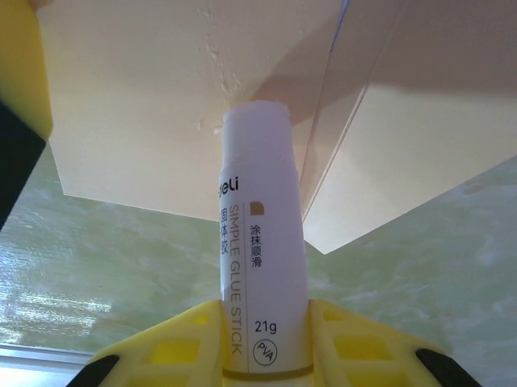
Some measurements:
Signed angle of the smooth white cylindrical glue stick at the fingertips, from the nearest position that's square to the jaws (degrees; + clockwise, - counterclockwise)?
-2
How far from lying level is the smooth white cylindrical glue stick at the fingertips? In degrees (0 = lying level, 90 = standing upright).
61 deg
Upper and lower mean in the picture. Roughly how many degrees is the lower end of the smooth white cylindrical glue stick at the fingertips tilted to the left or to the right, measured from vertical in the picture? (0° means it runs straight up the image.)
to the right by 3 deg
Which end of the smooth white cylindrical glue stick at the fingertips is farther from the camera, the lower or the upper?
the upper end
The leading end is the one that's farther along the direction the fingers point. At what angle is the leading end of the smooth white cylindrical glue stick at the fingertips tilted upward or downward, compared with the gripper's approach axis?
upward by 47 deg
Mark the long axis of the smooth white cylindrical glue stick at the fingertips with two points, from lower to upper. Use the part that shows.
x=267, y=379 and x=253, y=101
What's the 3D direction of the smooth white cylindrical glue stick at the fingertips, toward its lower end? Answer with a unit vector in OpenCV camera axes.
[0.05, 0.95, -0.31]
